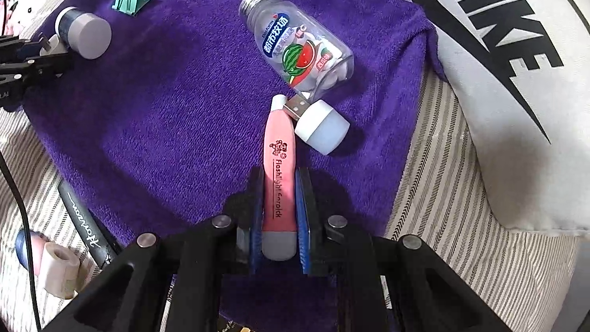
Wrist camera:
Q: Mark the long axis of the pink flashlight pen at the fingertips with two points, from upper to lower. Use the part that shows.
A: 279,94 and 279,261
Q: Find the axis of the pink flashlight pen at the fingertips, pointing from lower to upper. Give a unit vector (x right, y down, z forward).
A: (-0.02, -0.95, 0.30)
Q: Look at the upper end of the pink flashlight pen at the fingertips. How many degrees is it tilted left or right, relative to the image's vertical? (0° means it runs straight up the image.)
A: 0 deg.
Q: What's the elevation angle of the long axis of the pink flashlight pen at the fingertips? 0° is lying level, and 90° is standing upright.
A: 6 deg.
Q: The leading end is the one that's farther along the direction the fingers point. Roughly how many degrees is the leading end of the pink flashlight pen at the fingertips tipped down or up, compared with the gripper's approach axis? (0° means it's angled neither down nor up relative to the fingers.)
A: 45 deg up.
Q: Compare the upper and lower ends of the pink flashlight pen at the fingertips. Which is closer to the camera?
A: The lower end.
